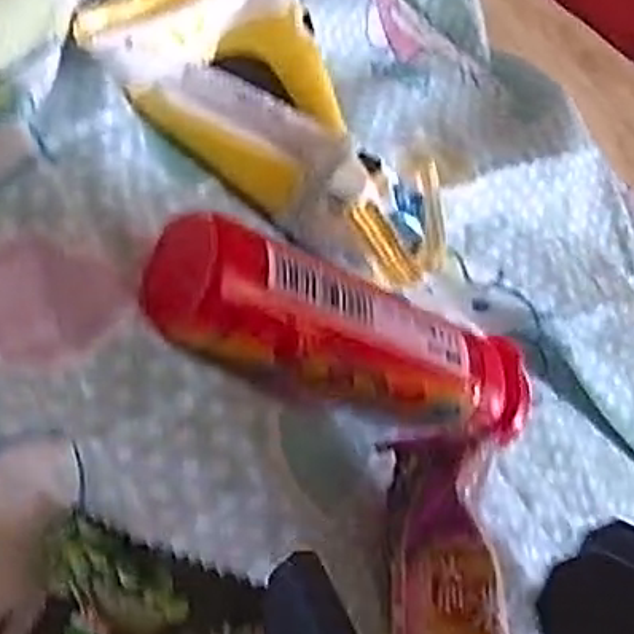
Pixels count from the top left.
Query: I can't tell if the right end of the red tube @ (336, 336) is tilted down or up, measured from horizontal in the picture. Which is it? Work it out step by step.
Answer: Ends: right (526, 416); left (144, 260)
Result: down
